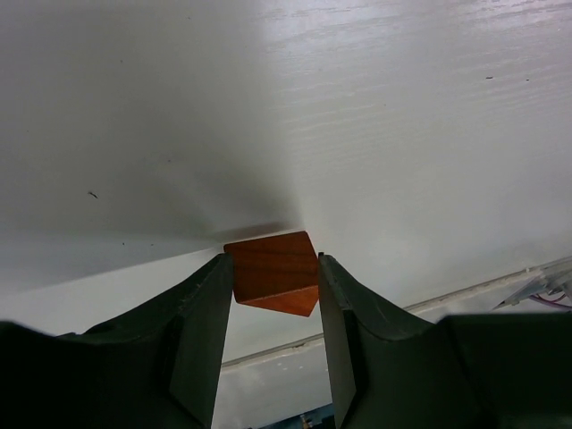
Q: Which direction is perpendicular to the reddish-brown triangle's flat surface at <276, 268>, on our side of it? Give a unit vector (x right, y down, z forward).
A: x=0.10, y=-0.57, z=-0.82
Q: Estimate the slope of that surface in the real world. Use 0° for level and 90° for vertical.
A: 88°
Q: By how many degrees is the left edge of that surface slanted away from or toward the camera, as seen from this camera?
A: Toward by 5°
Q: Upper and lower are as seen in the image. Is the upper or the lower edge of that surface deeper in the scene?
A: Upper
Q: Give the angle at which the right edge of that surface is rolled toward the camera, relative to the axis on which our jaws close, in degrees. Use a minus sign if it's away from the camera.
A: -6
